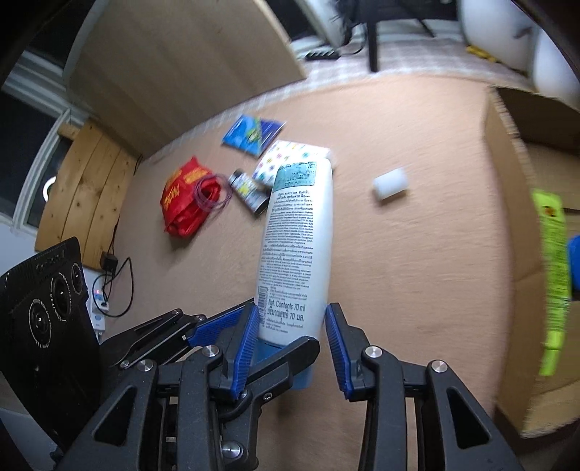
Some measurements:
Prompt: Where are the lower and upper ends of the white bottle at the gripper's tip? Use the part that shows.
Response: (278, 365) and (309, 156)

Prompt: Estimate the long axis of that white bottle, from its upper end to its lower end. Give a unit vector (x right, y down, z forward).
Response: [-0.15, 0.97, -0.20]

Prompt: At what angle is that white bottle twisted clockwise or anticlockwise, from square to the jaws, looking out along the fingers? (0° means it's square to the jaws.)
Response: 9° clockwise

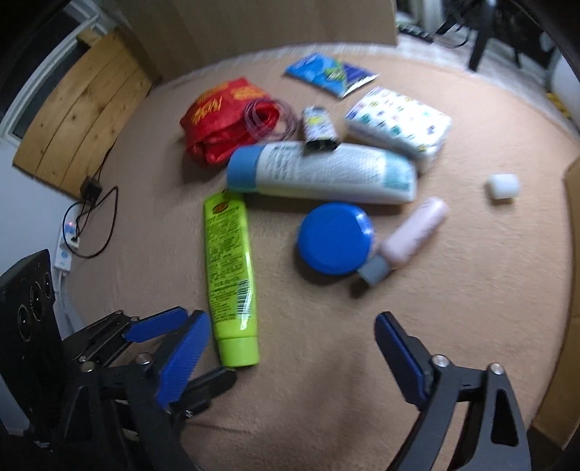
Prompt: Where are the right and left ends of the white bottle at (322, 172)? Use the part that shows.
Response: (417, 183) and (227, 171)

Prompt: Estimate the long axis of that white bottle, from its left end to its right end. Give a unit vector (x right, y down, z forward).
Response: [0.94, 0.12, -0.31]

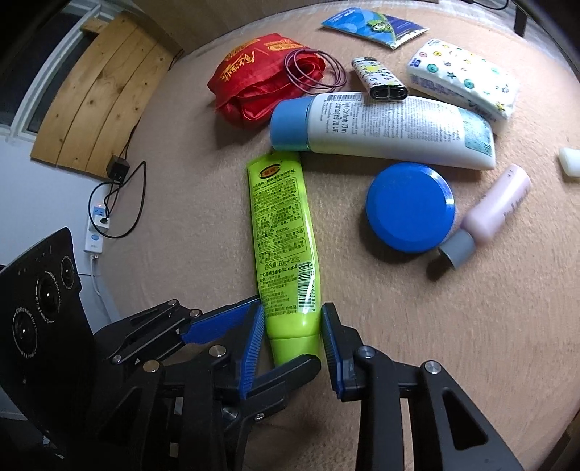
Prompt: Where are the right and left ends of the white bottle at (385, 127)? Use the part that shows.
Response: (496, 154) and (269, 123)

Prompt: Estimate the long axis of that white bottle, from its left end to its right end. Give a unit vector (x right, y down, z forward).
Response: [0.86, 0.22, -0.46]

